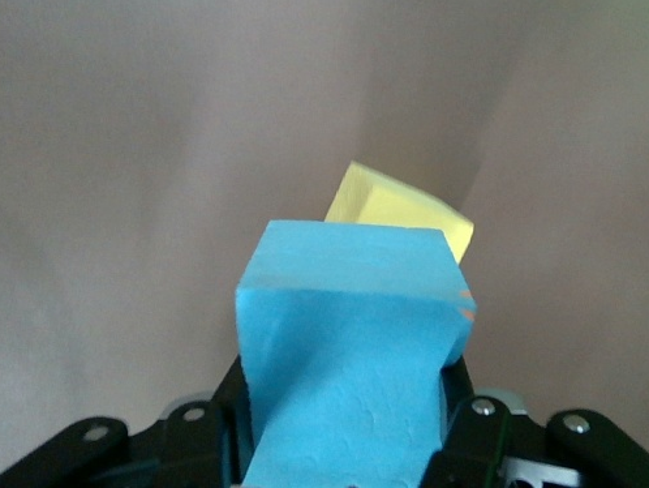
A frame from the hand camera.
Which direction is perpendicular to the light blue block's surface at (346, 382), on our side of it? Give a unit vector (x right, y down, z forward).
[-0.02, 0.32, -0.95]
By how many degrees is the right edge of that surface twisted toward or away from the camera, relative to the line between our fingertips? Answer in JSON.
{"direction": "away", "degrees": 5}
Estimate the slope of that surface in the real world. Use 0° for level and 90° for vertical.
9°
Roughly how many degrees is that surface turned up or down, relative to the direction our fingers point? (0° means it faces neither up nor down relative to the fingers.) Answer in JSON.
{"direction": "down", "degrees": 5}
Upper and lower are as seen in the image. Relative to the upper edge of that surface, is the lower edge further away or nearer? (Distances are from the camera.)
further away
